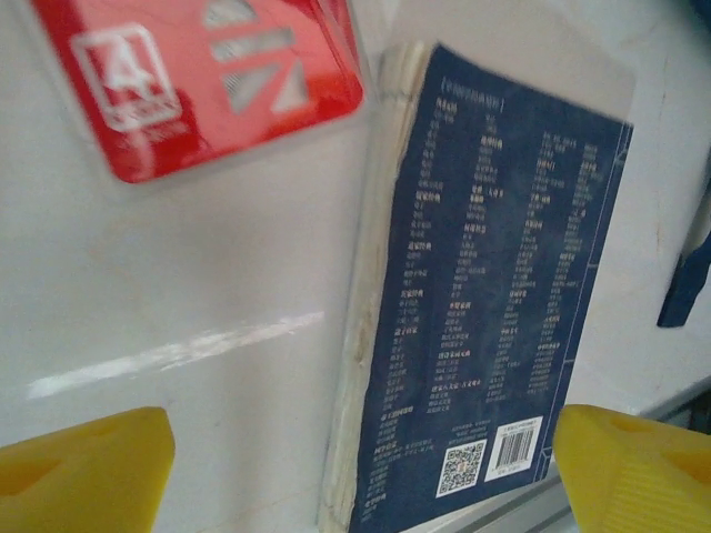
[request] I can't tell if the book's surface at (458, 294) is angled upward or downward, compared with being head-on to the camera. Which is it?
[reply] Downward.
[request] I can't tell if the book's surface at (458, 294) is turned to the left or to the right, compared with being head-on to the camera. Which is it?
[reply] To the right.
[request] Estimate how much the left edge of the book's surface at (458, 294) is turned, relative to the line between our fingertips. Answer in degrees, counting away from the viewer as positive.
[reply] -31
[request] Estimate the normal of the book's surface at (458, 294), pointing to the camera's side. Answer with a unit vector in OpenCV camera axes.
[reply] (0.50, 0.25, -0.83)
